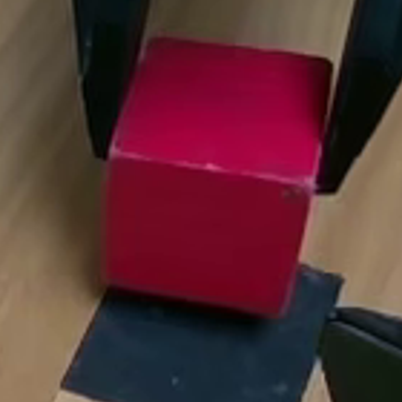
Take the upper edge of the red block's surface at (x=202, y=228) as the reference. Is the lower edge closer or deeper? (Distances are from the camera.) deeper
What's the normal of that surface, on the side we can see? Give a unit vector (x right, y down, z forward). (-0.16, 0.67, -0.72)
